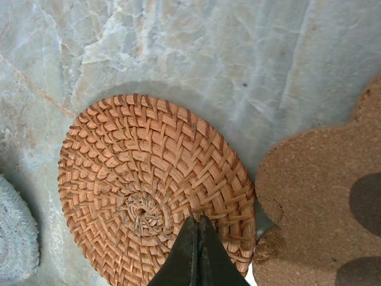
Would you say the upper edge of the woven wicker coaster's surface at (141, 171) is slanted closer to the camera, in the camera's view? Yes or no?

Yes

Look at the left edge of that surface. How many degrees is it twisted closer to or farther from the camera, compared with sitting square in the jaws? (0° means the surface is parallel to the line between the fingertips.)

22° farther from the camera

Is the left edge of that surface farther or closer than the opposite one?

Farther

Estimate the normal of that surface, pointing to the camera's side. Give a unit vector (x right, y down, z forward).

x=-0.40, y=0.20, z=-0.89

